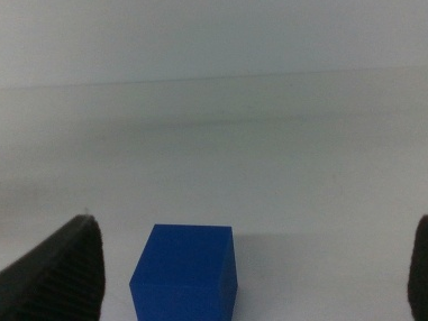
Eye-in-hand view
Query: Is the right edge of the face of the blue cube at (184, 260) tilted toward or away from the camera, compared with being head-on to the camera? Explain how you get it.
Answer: Normal (right, down, forward): x=-0.10, y=-0.83, z=-0.54
Result: Toward the camera.
